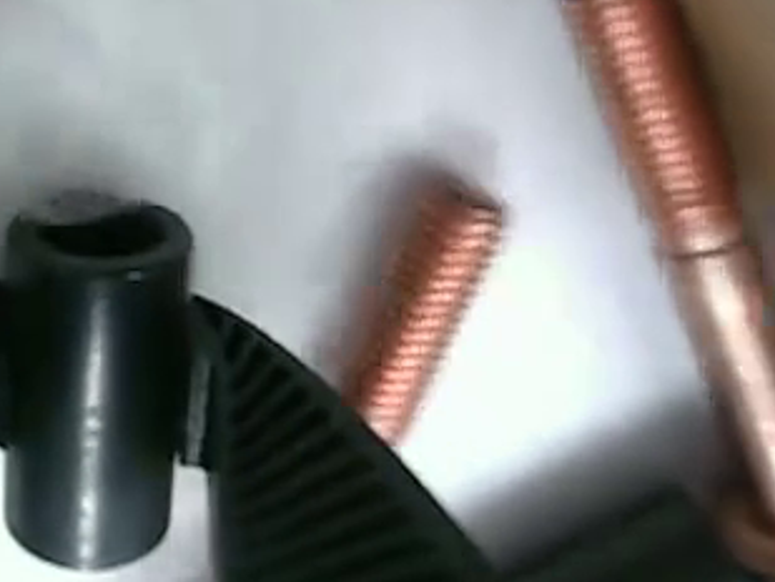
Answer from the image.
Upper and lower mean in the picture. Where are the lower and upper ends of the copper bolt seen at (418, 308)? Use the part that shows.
(365, 431) and (471, 187)
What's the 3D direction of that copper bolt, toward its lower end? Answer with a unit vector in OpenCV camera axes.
x=-0.36, y=0.85, z=0.39
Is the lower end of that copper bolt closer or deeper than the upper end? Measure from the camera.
deeper
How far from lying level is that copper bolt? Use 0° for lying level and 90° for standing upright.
1°
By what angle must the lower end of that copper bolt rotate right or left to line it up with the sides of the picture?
turn it right by 24°
